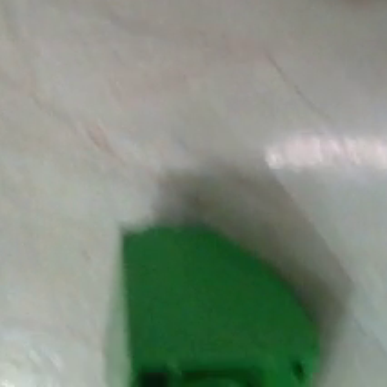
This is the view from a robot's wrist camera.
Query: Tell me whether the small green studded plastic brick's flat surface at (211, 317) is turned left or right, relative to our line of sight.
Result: Right
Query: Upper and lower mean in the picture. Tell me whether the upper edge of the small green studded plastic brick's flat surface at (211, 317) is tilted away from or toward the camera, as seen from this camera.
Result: Away
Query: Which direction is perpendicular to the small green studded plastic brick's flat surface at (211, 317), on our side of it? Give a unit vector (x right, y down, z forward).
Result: (0.16, -0.72, -0.67)
